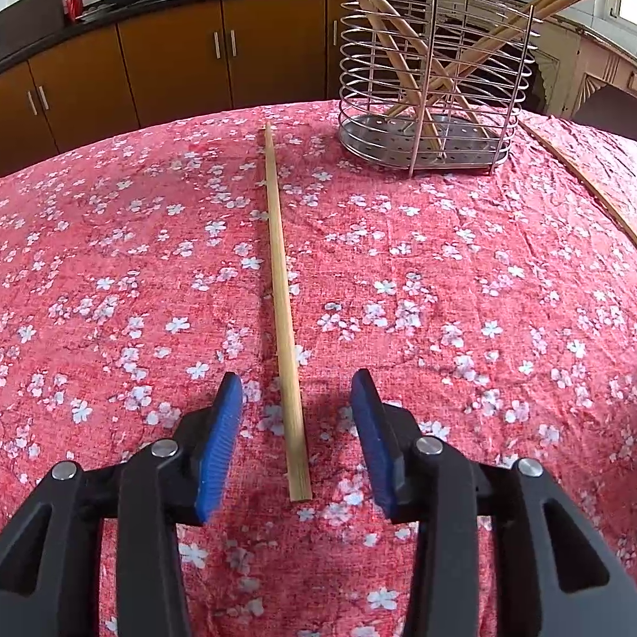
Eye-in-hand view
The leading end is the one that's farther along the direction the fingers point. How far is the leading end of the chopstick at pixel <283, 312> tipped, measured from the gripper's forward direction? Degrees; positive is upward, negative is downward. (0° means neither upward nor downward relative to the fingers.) 37
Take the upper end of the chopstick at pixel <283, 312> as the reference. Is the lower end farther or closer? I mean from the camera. closer
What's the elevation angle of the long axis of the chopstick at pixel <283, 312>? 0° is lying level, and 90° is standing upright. 0 deg
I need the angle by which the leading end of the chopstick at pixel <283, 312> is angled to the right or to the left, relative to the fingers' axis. 7 deg left
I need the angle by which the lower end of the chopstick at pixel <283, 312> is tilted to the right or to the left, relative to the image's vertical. 5 deg right
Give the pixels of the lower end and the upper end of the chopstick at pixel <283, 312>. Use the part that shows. <301, 501> and <268, 123>
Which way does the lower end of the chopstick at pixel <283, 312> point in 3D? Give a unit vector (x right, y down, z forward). [0.13, 0.82, -0.55]
